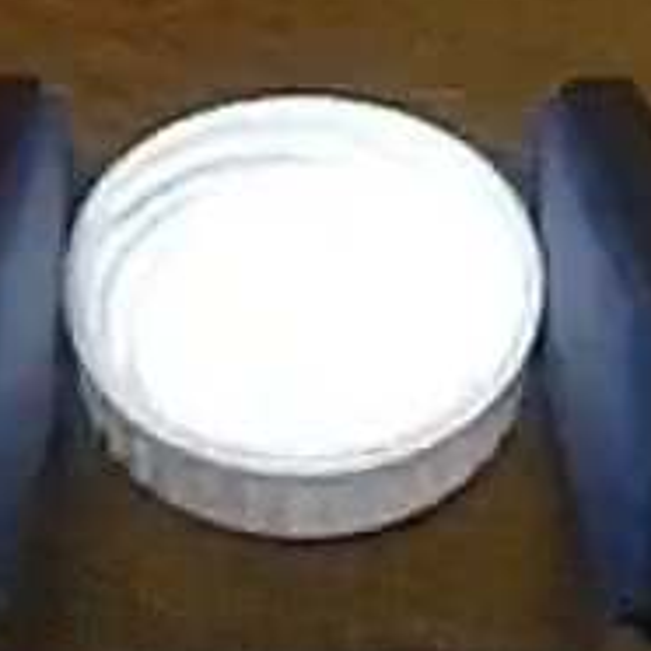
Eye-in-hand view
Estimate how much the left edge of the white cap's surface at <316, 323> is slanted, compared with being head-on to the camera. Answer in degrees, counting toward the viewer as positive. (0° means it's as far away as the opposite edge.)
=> 4
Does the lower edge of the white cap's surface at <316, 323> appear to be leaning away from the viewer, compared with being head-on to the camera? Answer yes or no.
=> no
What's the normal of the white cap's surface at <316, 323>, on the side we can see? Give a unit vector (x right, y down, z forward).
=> (0.06, -0.57, -0.82)
